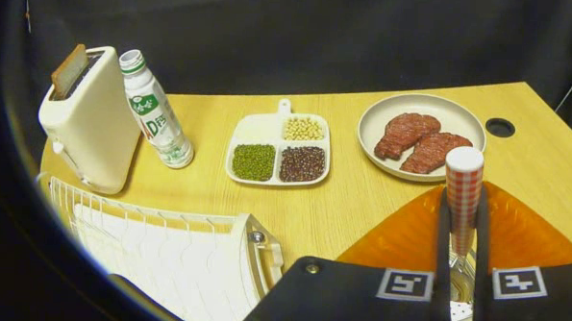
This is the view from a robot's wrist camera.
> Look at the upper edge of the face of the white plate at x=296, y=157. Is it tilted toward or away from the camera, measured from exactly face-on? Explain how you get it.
Normal (right, down, forward): (-0.17, -0.62, -0.76)
Result: Away from the camera
